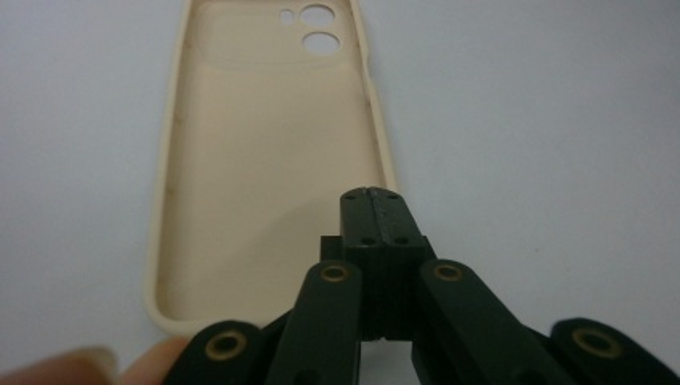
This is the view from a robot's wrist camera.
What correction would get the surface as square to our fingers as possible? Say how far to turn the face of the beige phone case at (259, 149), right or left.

turn it 3 degrees left

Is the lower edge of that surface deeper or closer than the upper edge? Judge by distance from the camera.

closer

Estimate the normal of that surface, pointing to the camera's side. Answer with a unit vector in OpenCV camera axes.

[0.04, -0.45, -0.89]

